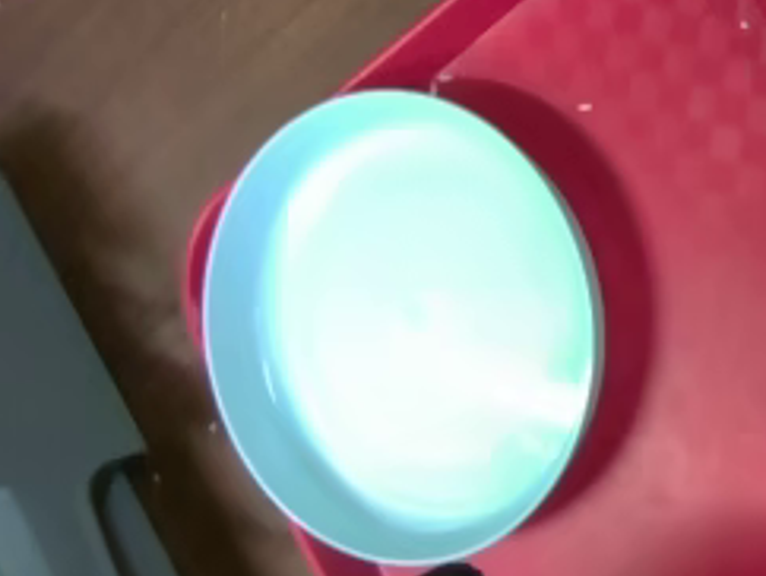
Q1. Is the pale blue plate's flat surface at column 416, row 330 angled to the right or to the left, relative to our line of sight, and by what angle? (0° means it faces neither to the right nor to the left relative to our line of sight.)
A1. 43° left

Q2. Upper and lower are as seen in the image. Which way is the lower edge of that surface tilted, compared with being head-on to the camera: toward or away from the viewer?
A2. away

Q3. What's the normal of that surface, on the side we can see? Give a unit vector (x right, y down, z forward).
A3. x=-0.70, y=0.07, z=-0.71

